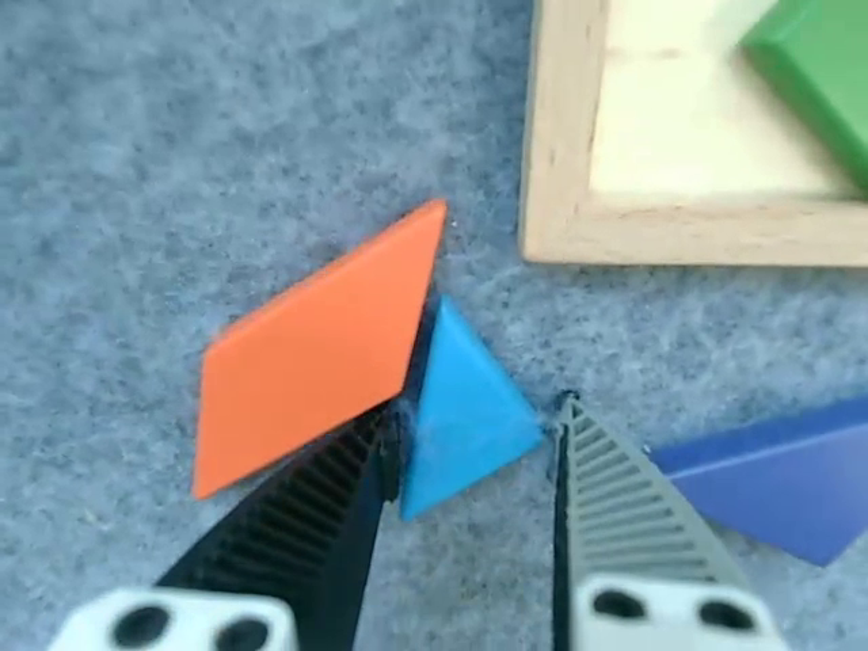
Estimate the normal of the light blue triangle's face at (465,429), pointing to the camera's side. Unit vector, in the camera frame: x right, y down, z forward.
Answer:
x=0.04, y=0.36, z=-0.93
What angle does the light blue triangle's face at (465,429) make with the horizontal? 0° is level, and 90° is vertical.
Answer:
5 degrees
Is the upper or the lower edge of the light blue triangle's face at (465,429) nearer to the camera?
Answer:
Upper
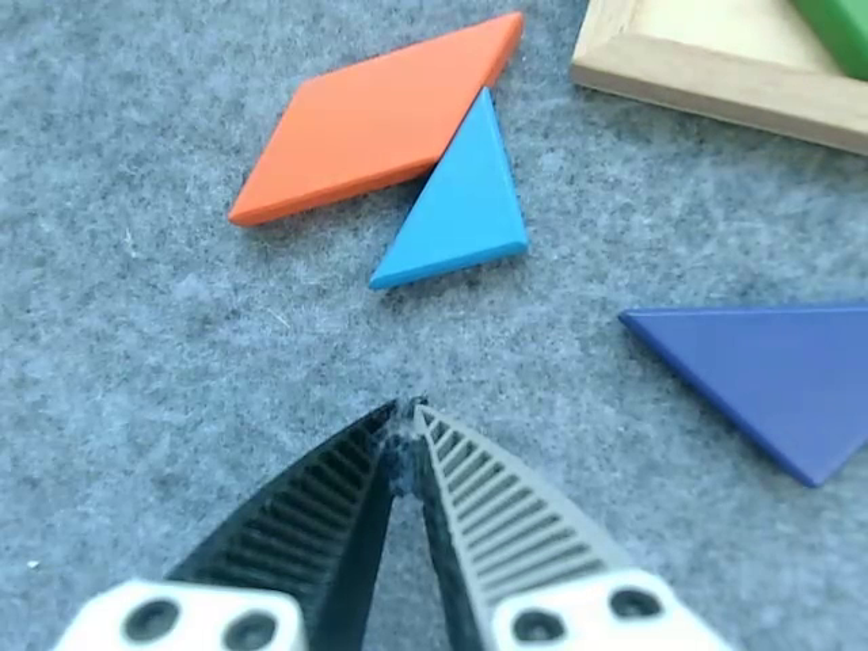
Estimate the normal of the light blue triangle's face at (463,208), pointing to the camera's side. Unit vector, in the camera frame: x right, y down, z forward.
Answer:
x=-0.18, y=-0.06, z=-0.98
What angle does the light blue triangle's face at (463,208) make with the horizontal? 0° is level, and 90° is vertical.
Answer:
1 degree
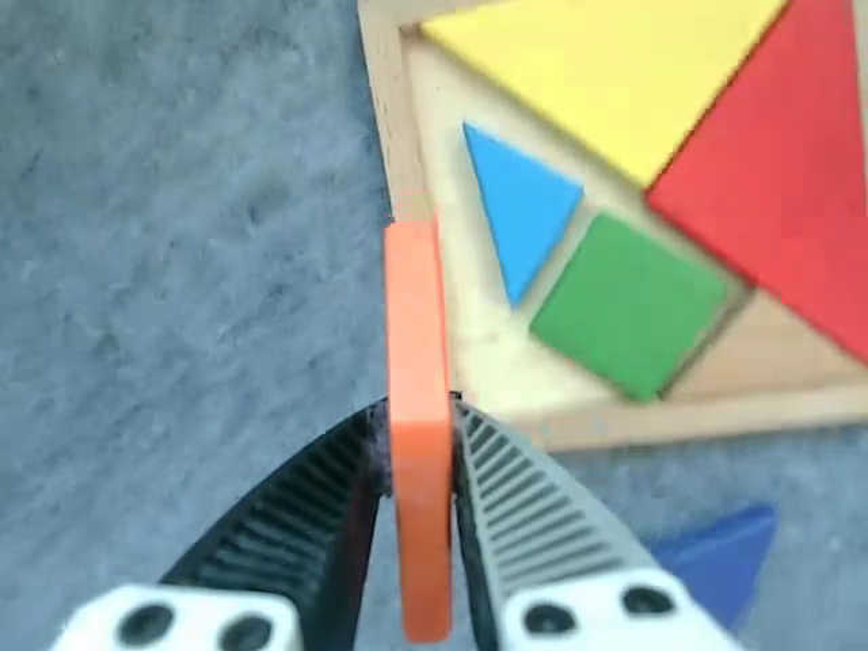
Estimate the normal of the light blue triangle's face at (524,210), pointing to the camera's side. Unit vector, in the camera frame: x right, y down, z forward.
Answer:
x=-0.18, y=0.14, z=-0.97
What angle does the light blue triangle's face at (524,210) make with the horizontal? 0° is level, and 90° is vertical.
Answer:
1 degree
